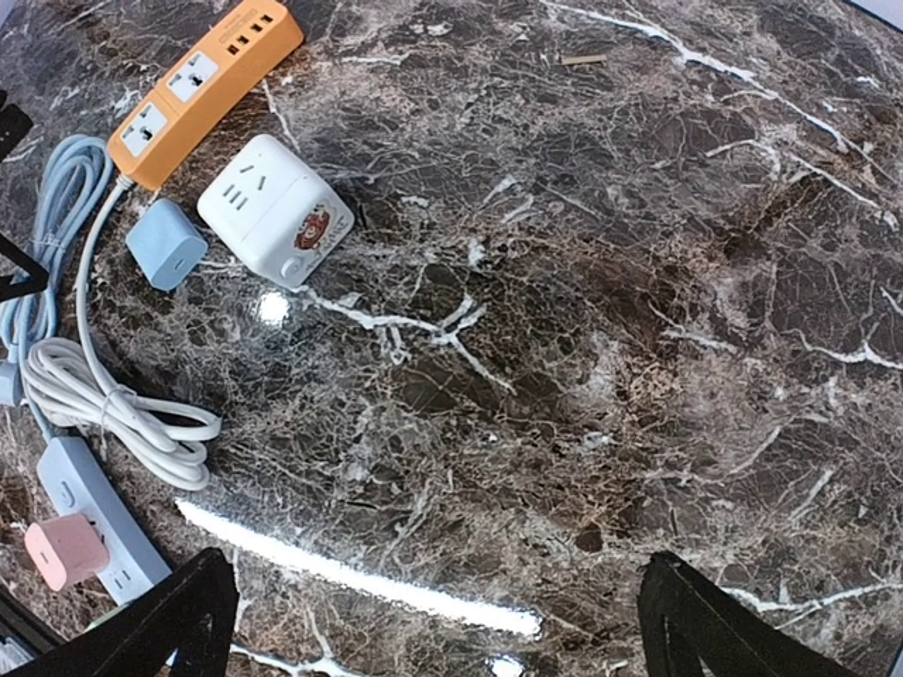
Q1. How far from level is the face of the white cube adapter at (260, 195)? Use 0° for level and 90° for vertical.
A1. 0°

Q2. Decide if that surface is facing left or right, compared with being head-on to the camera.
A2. left

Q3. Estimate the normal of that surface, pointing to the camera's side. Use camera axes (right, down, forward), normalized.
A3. [-0.09, -0.10, -0.99]

